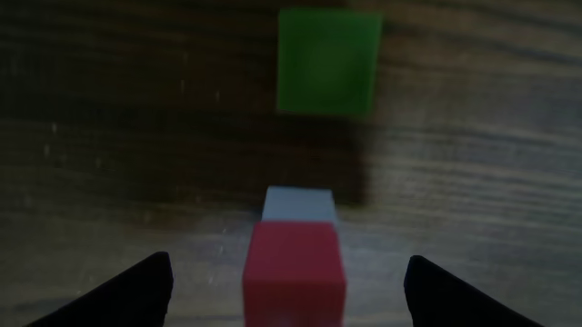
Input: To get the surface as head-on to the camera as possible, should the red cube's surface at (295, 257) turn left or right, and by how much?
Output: turn it 2° left
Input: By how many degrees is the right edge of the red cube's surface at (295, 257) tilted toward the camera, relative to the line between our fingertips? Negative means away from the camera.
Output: -1
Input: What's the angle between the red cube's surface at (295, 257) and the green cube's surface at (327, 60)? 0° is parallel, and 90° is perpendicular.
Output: 88°
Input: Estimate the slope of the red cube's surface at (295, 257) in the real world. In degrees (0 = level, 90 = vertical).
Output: 88°
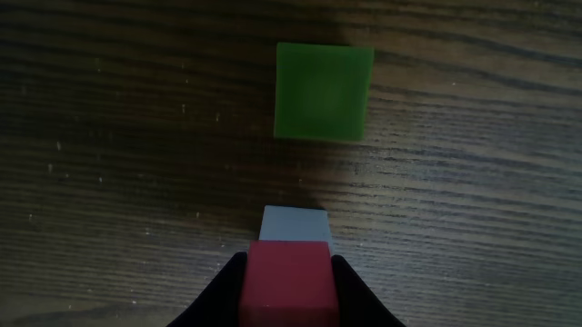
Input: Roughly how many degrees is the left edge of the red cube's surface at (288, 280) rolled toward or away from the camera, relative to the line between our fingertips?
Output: 2° toward
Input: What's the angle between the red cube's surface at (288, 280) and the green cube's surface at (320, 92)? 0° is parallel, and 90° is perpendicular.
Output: 80°
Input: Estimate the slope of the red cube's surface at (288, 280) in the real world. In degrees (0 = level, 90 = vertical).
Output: 80°
